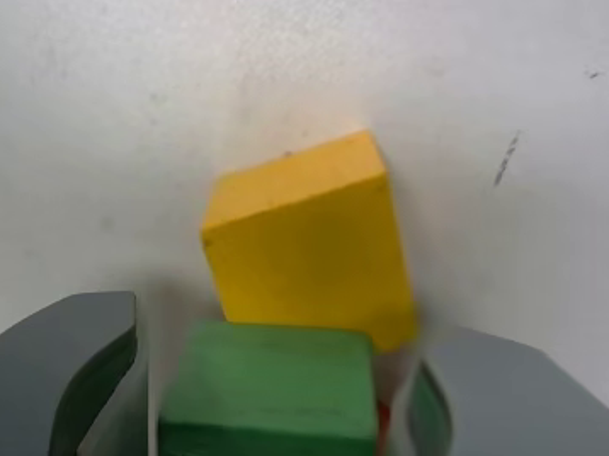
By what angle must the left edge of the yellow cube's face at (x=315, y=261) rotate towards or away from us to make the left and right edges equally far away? Turn it away from us by 2°
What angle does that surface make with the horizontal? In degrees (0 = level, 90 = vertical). 0°
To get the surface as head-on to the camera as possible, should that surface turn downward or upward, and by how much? Turn it up by 23°
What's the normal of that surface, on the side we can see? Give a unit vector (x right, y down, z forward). [0.03, 0.34, -0.94]
